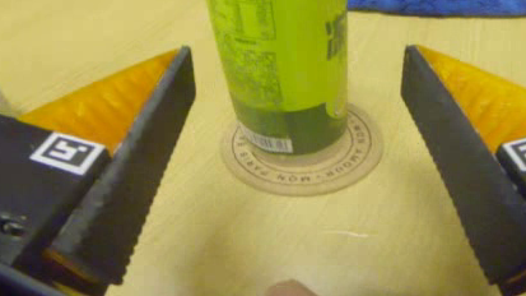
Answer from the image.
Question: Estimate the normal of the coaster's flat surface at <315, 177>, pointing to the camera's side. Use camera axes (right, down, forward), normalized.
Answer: [-0.12, -0.55, -0.83]

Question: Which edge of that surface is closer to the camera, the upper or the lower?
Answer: lower

